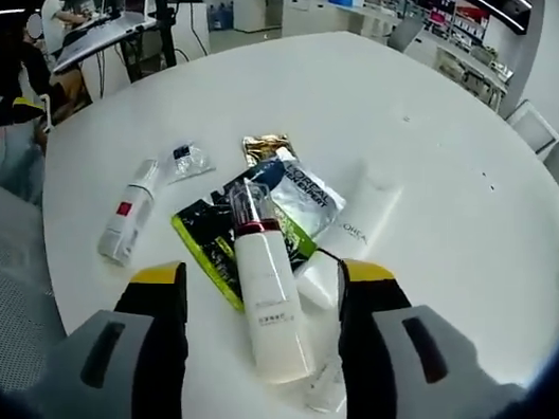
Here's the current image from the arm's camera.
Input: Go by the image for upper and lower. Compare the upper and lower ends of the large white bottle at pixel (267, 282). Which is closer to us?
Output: The lower end
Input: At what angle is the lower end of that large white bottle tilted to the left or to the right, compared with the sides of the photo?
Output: To the right by 14 degrees
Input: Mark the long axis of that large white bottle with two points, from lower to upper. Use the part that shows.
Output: (293, 380) and (244, 180)
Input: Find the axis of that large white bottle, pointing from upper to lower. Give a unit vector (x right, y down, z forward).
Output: x=0.25, y=0.82, z=-0.51
